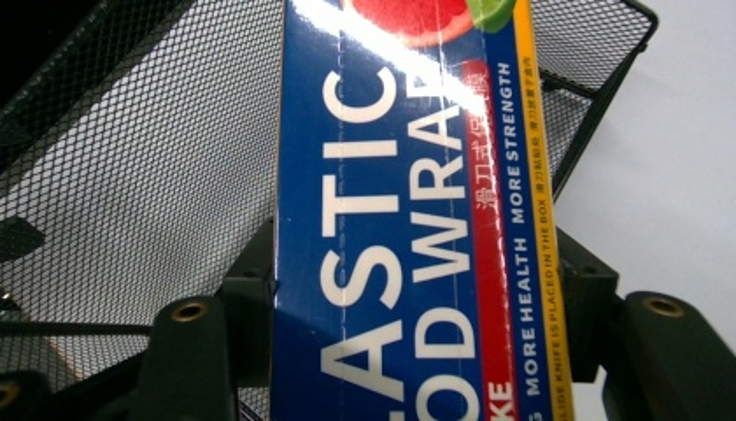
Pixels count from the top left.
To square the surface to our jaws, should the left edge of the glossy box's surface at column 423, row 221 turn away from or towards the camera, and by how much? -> turn it 5° towards the camera
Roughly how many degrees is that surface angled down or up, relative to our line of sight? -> 10° up
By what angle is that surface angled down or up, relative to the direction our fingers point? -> 29° up
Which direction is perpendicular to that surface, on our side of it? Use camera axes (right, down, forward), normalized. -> (-0.08, -0.20, -0.98)
